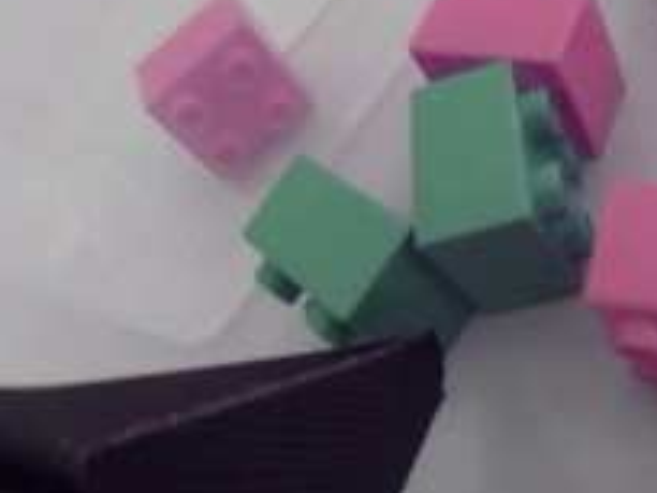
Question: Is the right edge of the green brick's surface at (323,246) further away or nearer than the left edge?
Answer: nearer

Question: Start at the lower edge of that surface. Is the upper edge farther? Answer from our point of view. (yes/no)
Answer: yes

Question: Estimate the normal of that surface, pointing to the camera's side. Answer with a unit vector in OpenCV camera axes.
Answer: [-0.52, -0.42, -0.74]

